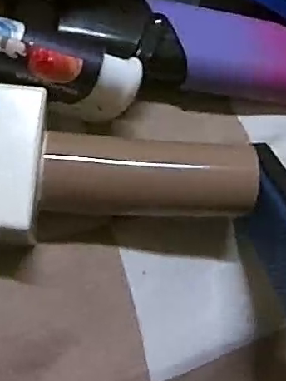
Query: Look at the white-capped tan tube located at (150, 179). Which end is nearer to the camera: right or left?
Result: left
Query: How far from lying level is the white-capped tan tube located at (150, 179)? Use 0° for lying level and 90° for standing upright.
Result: 8 degrees
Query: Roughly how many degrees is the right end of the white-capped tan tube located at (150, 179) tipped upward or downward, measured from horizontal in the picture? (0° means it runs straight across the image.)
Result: 3 degrees down
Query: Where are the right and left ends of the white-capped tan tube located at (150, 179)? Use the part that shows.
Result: (260, 183) and (41, 171)
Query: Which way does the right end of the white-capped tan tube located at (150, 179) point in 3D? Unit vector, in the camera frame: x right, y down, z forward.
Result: [0.99, 0.07, 0.14]
